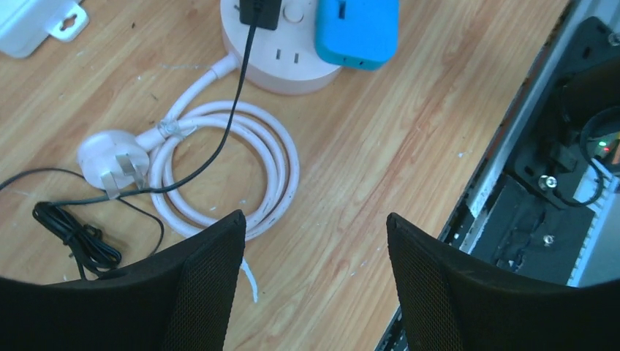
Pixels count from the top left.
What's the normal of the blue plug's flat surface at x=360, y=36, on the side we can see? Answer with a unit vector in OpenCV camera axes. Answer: [0.16, -0.09, -0.98]
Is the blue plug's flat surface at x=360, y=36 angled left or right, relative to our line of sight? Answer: Right.
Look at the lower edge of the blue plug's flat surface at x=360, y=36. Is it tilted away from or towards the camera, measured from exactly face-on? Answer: Towards.
